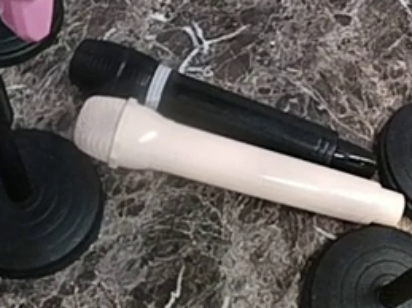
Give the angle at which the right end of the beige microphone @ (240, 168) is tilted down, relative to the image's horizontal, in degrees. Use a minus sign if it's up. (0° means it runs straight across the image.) 16
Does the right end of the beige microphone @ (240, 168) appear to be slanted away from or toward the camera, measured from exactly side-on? Away from the camera
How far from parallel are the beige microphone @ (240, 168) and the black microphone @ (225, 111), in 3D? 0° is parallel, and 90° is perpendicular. 7 degrees
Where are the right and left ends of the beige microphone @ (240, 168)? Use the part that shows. (403, 211) and (77, 120)
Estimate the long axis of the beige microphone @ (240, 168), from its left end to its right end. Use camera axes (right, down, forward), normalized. [0.96, 0.28, 0.10]
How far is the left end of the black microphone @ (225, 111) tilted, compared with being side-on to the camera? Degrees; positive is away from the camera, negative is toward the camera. -1
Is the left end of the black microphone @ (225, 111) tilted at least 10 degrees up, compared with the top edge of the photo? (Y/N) Y
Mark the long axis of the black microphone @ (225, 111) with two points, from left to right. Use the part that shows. (74, 55) and (376, 168)
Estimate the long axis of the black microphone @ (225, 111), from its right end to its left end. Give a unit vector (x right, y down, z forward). [-0.93, -0.36, -0.01]
